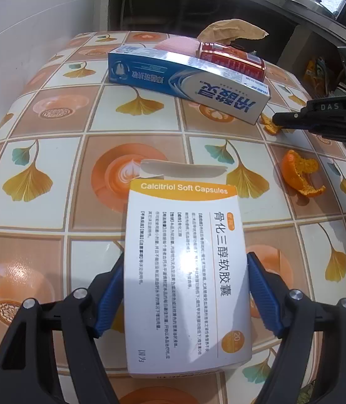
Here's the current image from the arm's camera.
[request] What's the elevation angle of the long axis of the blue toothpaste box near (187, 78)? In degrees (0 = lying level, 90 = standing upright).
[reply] 1 degree
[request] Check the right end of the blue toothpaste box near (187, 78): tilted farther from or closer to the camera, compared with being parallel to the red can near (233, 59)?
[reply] Closer
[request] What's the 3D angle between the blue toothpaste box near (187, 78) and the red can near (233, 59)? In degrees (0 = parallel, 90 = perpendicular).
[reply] 9 degrees
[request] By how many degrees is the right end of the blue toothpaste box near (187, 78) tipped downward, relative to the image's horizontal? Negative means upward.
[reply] 17
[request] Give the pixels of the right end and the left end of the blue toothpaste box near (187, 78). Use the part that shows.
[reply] (263, 110) and (106, 61)
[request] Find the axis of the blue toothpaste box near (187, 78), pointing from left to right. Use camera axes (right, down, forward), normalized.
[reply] (0.94, 0.35, 0.01)
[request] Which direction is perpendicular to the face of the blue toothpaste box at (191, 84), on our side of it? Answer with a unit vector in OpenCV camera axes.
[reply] (-0.28, 0.80, -0.53)
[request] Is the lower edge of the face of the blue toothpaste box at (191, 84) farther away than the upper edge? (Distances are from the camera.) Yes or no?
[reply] Yes
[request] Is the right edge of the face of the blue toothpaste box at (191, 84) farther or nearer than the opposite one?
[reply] Nearer
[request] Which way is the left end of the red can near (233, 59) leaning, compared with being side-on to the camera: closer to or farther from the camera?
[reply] Closer
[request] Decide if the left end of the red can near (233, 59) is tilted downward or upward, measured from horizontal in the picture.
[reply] Up
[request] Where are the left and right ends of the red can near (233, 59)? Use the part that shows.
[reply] (198, 48) and (266, 73)
